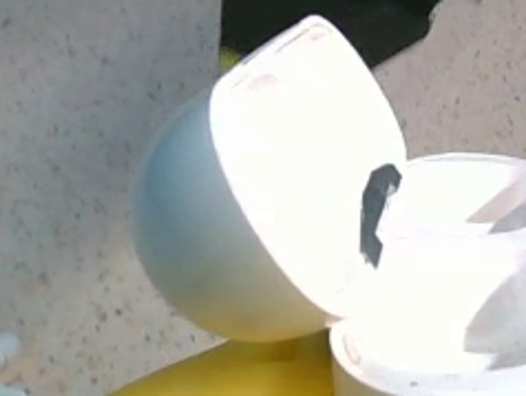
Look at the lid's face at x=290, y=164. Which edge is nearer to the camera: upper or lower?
The lower edge
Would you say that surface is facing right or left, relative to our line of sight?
Right
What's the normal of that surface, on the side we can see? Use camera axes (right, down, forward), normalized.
(0.80, -0.46, -0.38)
